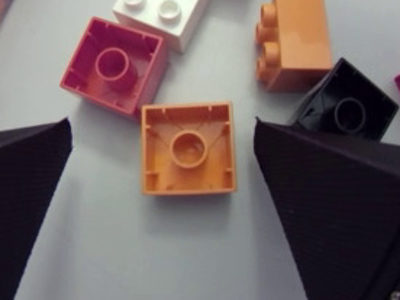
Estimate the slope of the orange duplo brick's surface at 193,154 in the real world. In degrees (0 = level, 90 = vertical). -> 3°
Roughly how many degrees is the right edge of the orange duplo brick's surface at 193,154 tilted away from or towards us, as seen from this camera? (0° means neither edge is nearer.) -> 2° towards
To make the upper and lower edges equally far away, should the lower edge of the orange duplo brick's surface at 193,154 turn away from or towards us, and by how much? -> Turn it 7° away from us
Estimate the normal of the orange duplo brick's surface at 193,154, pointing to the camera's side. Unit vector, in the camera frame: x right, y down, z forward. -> (-0.02, -0.13, -0.99)
